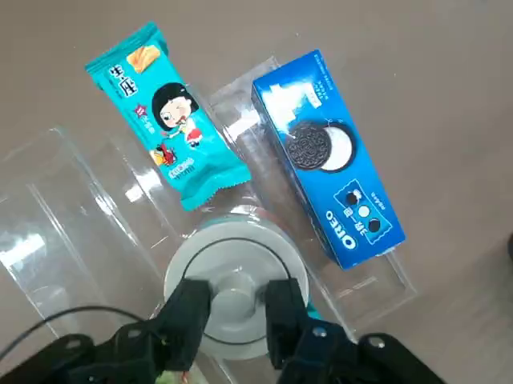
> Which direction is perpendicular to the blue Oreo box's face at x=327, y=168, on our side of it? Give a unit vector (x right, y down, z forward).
[0.01, 0.06, -1.00]
